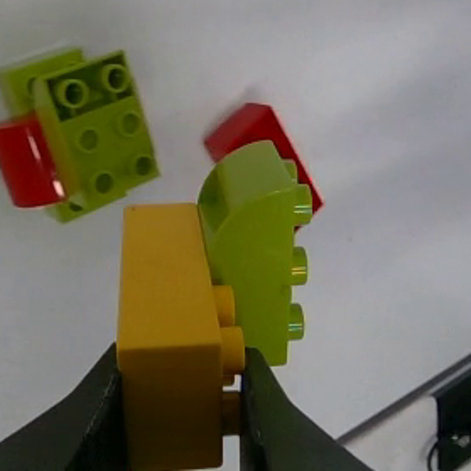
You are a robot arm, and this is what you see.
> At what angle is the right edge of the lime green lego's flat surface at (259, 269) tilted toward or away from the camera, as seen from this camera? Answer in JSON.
{"direction": "away", "degrees": 14}
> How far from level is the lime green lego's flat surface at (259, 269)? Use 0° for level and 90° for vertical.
25 degrees
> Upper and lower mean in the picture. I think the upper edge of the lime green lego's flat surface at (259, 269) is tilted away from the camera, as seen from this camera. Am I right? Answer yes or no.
no
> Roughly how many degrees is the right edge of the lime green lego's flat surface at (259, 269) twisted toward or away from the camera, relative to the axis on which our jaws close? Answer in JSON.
{"direction": "away", "degrees": 10}
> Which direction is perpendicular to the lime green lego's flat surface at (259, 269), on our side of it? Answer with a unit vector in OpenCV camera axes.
(0.19, 0.43, -0.88)
